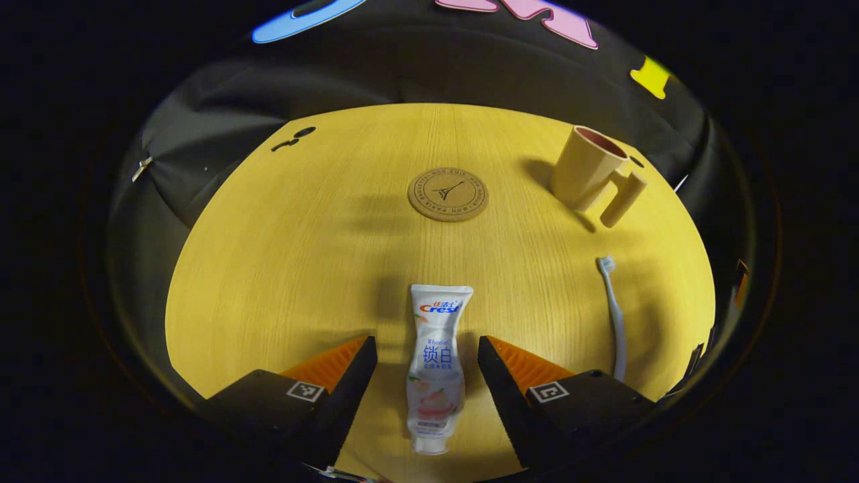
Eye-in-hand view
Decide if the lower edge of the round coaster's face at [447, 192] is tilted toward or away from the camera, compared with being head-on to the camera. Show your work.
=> Normal (right, down, forward): (0.02, -0.49, -0.87)
Result: toward
